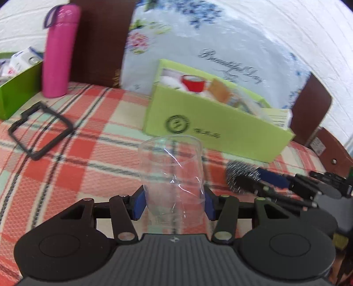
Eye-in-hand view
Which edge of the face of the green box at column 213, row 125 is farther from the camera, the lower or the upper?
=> The lower edge
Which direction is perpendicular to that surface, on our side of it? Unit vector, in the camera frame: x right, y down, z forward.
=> x=0.01, y=0.68, z=-0.73
